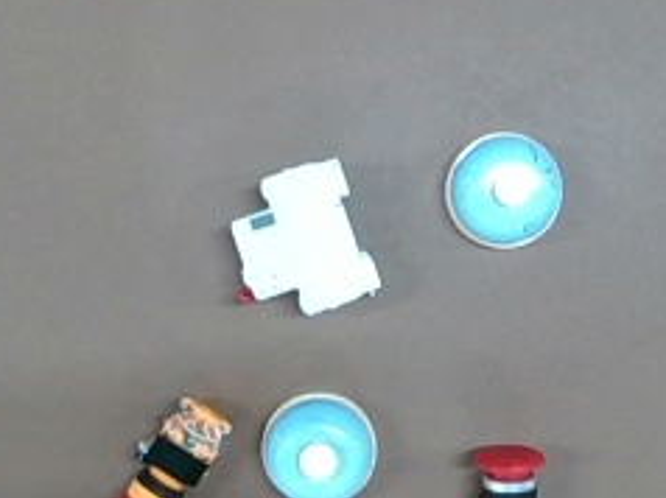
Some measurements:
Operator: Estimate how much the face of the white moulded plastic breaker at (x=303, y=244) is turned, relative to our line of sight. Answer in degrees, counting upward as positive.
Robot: -1
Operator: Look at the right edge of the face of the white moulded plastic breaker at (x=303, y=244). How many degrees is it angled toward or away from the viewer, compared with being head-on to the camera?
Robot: Toward by 1°
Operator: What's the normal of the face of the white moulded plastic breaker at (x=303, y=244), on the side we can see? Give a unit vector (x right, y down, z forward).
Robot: x=0.00, y=0.01, z=-1.00
